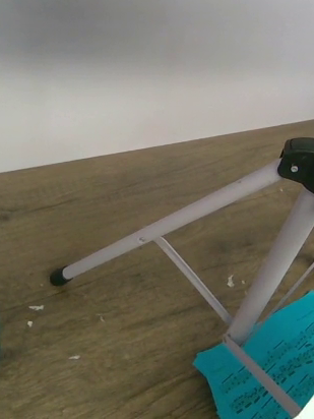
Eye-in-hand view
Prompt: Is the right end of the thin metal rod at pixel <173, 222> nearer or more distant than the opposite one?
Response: Nearer

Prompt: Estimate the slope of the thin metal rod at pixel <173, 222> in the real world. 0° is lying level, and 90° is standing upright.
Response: 54°

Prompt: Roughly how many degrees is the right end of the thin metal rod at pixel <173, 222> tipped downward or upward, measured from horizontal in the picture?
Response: 26° upward

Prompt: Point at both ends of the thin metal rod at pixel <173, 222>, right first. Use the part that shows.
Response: <283, 168> and <63, 275>

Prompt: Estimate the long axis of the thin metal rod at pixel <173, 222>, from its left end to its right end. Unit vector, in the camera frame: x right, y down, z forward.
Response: [0.67, -0.35, -0.66]

